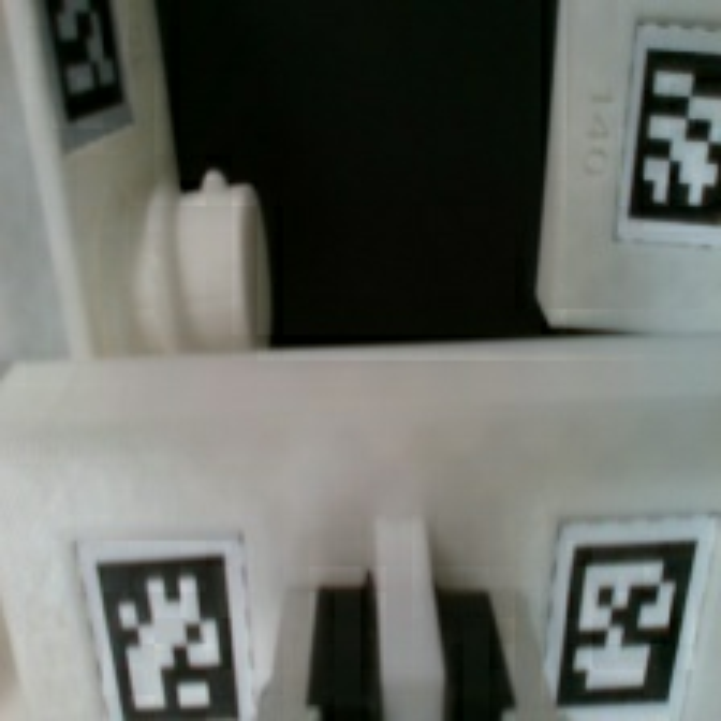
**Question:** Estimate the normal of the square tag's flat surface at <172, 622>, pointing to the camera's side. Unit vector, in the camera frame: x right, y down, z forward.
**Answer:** [0.03, 0.41, -0.91]

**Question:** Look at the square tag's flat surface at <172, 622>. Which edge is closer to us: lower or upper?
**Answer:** the upper edge

